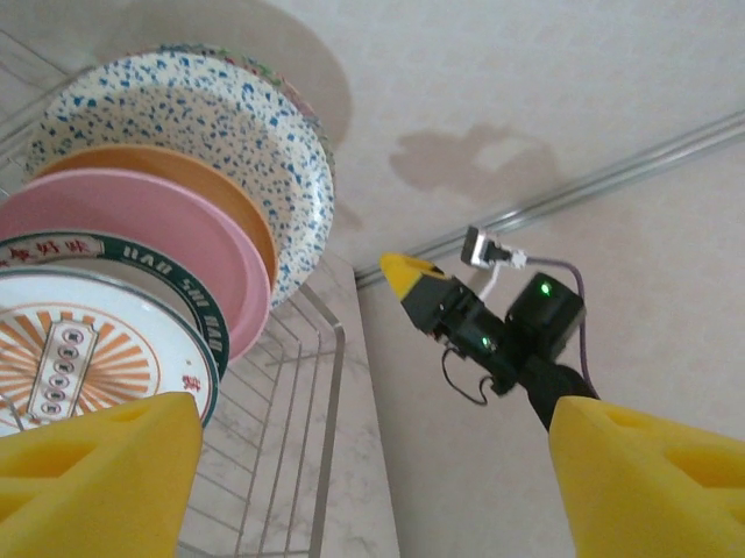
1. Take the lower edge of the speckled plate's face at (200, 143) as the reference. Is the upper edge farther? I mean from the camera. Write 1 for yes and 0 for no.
0
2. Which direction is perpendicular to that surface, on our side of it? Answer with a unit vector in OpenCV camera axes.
x=0.35, y=0.45, z=-0.82
